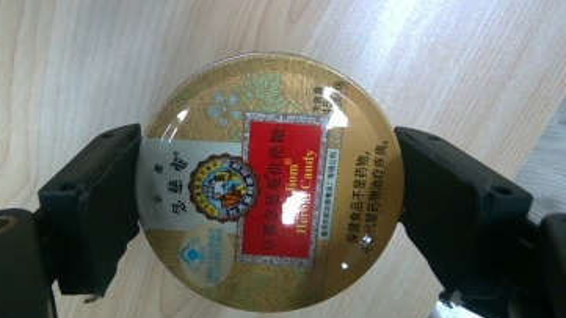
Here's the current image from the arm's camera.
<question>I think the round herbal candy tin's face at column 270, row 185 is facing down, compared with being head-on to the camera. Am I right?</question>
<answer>yes</answer>
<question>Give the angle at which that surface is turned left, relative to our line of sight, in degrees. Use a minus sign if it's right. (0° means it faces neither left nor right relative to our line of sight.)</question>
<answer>-3</answer>
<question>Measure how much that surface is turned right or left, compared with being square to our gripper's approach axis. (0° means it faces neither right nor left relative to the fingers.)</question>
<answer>3° left</answer>
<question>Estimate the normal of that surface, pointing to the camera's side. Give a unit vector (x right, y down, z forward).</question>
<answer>x=0.09, y=0.23, z=-0.97</answer>
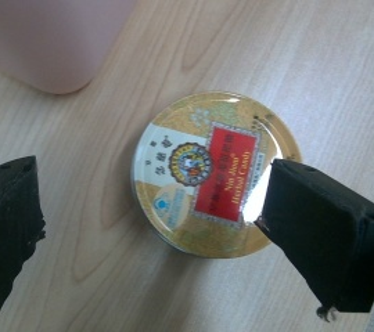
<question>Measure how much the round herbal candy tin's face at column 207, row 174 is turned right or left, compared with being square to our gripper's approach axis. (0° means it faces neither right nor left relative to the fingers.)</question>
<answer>2° left</answer>
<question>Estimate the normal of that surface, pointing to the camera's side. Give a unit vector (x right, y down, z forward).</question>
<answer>x=0.17, y=-0.15, z=-0.97</answer>
